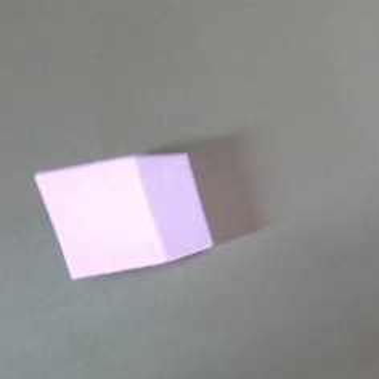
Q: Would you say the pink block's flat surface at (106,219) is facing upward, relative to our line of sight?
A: no
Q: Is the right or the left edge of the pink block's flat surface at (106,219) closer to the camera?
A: right
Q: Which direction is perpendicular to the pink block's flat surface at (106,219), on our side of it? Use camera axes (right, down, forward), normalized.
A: [-0.43, 0.12, -0.89]
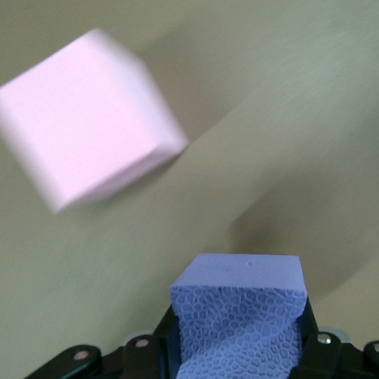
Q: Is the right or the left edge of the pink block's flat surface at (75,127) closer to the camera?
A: right
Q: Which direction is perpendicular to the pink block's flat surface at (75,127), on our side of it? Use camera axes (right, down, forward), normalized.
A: [-0.19, 0.15, -0.97]
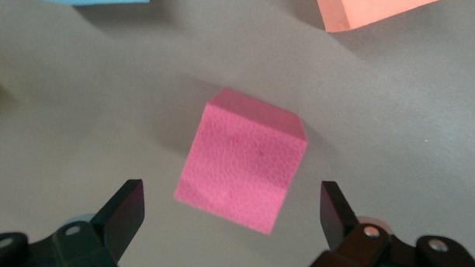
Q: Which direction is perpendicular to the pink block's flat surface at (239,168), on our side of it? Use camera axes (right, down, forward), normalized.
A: [-0.10, 0.27, -0.96]
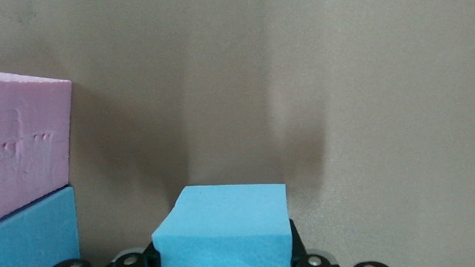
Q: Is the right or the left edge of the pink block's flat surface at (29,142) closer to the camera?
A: left
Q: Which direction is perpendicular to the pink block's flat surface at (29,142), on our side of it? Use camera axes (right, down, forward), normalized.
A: [0.99, 0.13, -0.09]
